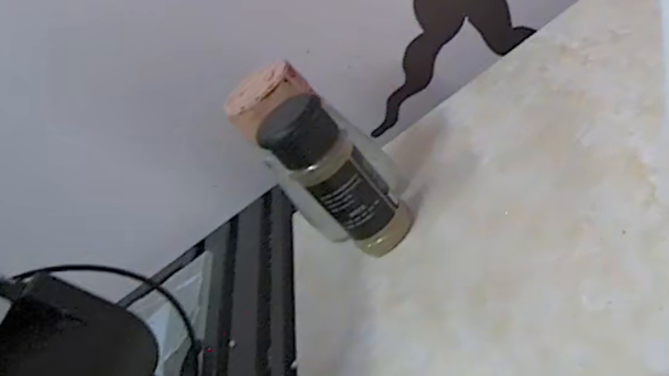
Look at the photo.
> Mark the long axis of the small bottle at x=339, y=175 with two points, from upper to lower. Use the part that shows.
x=277, y=105 and x=398, y=243
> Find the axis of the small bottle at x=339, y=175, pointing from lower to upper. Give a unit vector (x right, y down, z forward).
(-0.61, -0.69, -0.40)
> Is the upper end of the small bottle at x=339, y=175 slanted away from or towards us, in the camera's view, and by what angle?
24 degrees towards.
